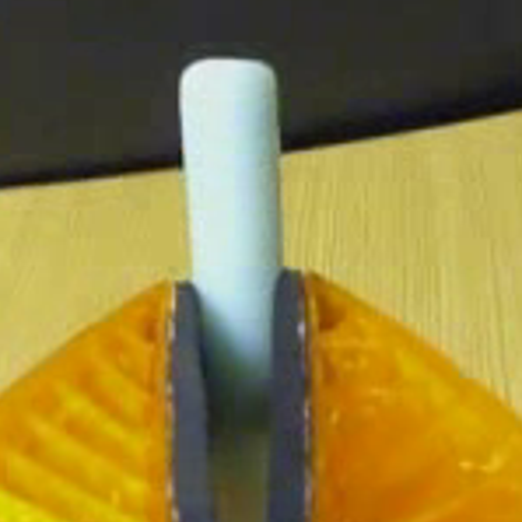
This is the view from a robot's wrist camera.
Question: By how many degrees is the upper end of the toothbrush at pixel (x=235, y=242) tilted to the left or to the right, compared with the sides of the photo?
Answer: 0°.

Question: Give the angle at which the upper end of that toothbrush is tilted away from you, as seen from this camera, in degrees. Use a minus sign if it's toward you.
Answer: 4

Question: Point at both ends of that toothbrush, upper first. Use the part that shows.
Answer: (x=234, y=57) and (x=236, y=425)

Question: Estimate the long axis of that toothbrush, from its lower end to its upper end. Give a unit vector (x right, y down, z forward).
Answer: [-0.01, -1.00, 0.05]

